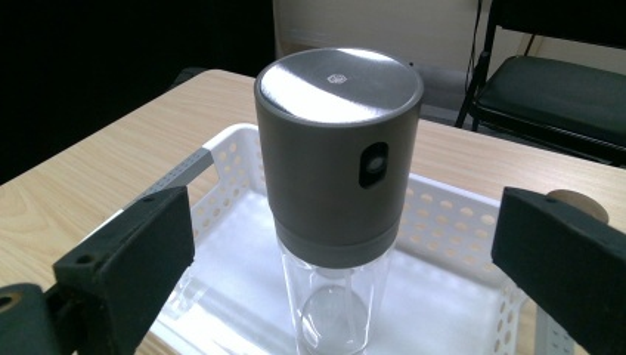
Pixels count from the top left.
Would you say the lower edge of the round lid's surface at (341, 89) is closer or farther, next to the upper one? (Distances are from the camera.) closer
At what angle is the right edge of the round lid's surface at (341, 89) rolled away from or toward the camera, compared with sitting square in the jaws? toward by 3 deg
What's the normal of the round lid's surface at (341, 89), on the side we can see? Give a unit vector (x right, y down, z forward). x=-0.04, y=-0.73, z=-0.68
